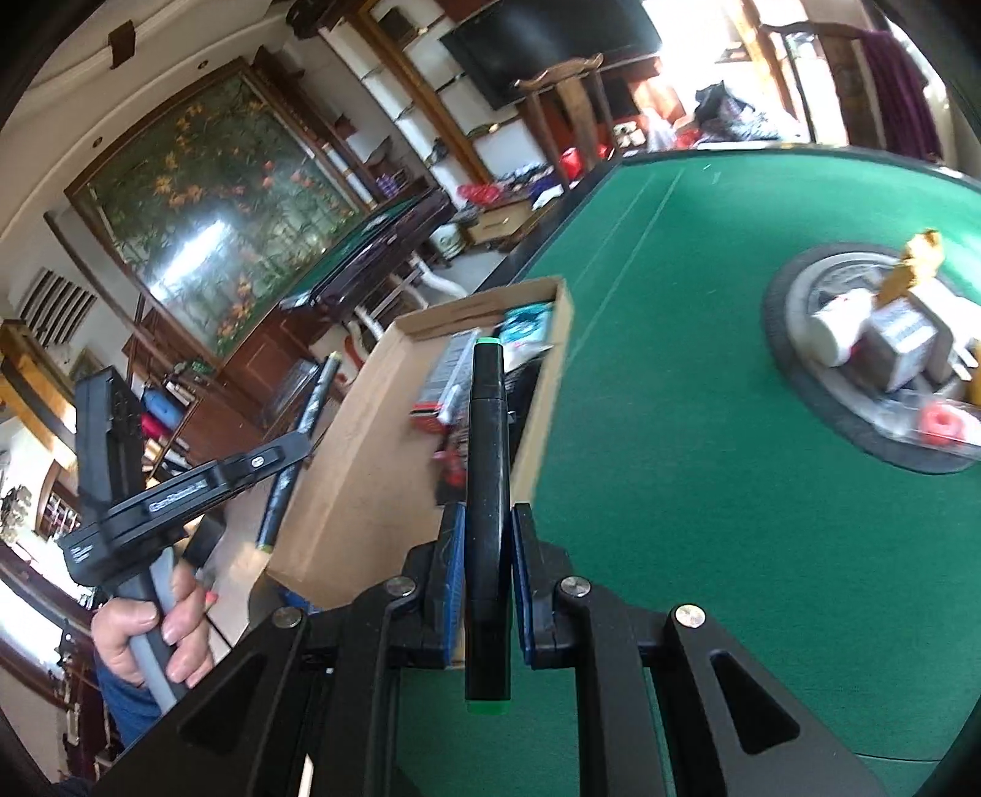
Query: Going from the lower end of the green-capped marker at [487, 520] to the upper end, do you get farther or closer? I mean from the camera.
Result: farther
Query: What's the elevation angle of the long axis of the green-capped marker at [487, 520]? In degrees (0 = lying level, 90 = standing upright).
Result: 11°
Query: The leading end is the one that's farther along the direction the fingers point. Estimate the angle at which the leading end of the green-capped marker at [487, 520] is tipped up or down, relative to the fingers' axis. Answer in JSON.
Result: {"direction": "up", "degrees": 44}
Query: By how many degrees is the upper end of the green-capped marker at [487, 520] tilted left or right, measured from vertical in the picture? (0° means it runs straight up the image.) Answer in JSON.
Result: {"direction": "none", "degrees": 0}
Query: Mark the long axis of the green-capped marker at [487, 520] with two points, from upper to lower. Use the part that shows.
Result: [488, 337] and [486, 701]
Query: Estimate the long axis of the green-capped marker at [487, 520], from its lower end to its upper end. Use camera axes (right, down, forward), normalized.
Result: [0.00, -0.84, 0.55]
